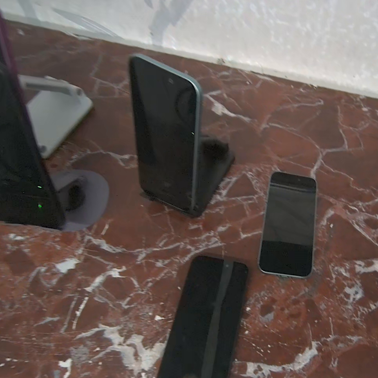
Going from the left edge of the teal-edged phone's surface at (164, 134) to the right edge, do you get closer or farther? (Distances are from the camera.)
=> Closer
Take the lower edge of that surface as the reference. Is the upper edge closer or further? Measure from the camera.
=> Closer
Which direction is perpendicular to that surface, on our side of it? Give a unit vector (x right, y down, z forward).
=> x=-0.53, y=0.49, z=-0.69
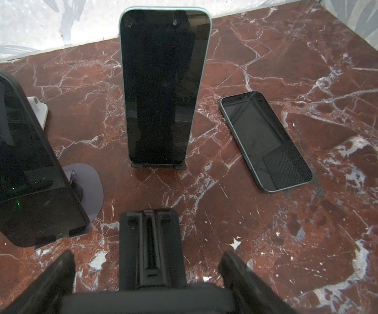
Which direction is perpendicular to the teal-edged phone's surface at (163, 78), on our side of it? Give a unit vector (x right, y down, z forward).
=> x=0.13, y=0.67, z=-0.73
